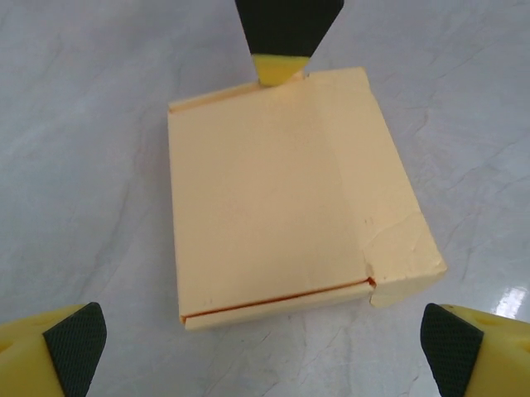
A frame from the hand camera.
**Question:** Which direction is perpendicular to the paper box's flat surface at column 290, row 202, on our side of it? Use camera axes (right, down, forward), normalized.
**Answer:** (-0.12, -0.43, -0.90)

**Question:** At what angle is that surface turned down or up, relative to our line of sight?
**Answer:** Up by 25°.

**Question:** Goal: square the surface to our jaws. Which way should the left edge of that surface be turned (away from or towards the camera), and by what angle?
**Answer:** Turn it towards the camera by 7°.

